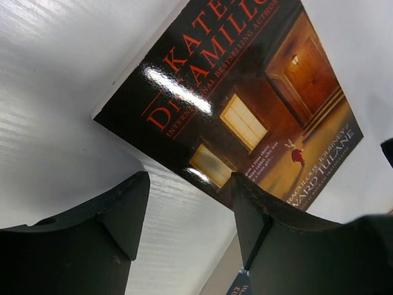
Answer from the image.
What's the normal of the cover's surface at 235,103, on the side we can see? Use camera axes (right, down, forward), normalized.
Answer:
[0.44, 0.35, -0.82]
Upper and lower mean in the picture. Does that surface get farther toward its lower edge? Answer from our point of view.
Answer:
Yes
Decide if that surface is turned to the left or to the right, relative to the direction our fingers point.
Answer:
Right
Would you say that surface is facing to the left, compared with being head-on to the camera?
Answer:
No
